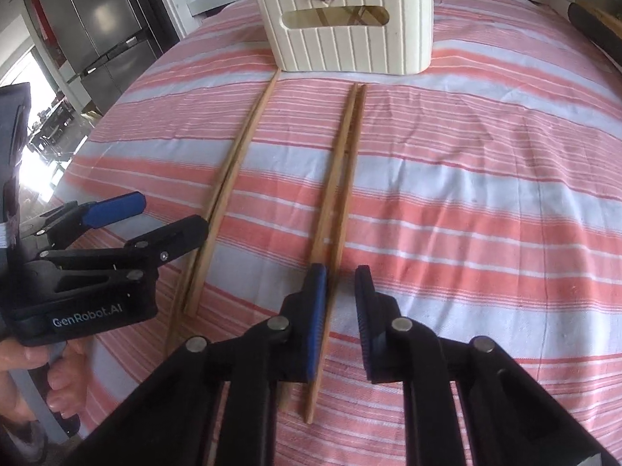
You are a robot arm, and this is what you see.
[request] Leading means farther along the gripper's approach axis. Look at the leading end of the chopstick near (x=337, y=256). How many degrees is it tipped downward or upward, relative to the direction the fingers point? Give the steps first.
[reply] Ends: upper (x=363, y=85); lower (x=309, y=423)
Axis, lower to upper (right, down, forward): [0.19, -0.90, 0.40]
Fingers: [0.10, -0.37, 0.92]
Result: upward by 43 degrees
